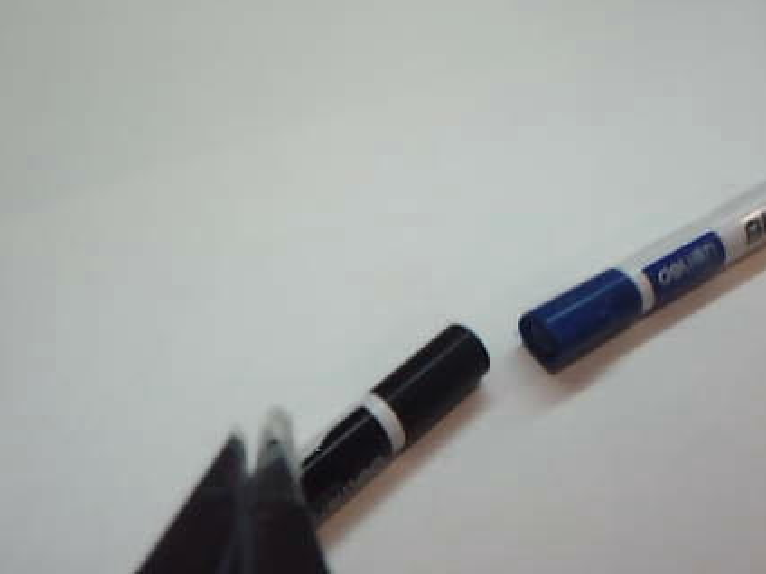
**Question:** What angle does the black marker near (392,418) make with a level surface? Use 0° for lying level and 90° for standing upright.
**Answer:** 2 deg

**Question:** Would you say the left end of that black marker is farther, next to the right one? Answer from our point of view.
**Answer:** No

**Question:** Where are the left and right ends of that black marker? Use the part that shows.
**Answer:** (302,502) and (477,338)

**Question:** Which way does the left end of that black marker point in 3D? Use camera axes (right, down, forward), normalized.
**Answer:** (-0.69, 0.54, -0.49)

